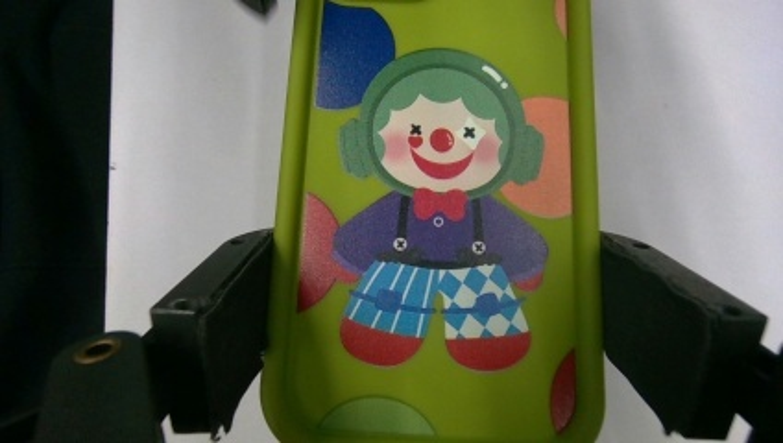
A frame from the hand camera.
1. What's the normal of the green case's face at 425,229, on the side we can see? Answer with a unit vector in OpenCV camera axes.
[-0.01, -0.13, -0.99]
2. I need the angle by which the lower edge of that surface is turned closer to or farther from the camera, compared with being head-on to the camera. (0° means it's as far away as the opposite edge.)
7° closer
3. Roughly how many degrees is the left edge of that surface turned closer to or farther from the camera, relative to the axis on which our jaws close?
1° farther
